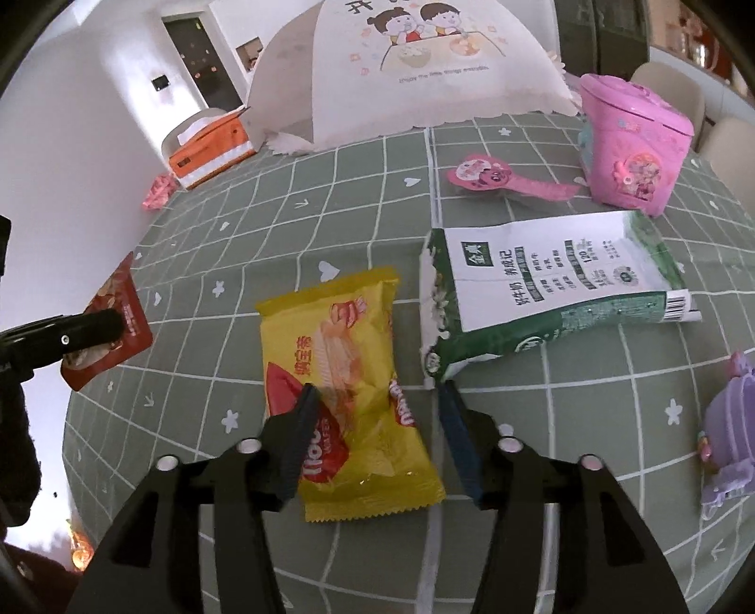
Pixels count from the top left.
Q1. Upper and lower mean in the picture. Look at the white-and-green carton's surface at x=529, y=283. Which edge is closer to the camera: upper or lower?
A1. lower

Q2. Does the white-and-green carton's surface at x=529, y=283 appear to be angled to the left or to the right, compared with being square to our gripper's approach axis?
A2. left

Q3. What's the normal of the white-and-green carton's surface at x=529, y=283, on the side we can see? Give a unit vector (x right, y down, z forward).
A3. [-0.24, -0.44, -0.86]

